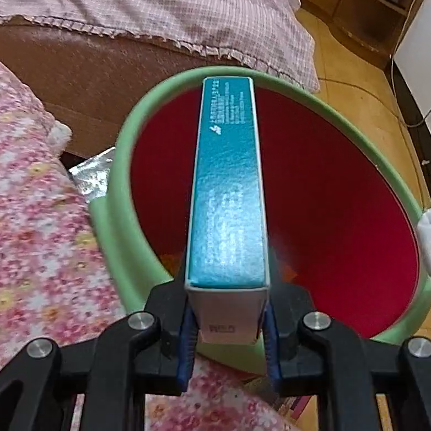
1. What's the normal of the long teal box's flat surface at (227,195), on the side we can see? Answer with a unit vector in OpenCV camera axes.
x=-0.03, y=-0.59, z=-0.81
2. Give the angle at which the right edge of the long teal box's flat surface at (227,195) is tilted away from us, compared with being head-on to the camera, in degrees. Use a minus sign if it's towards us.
0
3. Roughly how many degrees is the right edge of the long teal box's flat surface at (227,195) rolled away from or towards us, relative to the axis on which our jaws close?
0°
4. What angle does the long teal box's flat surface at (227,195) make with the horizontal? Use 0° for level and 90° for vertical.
16°
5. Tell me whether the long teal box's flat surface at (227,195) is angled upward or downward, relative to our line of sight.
up
